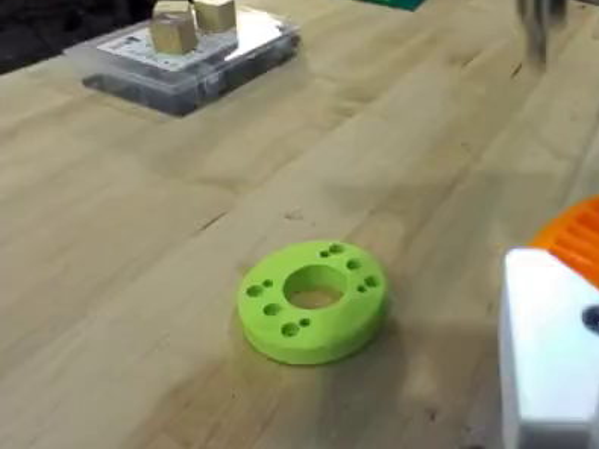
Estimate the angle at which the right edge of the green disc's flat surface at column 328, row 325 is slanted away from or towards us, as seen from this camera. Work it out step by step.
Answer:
Normal (right, down, forward): (-0.07, -0.76, -0.65)
Result: 4° towards.
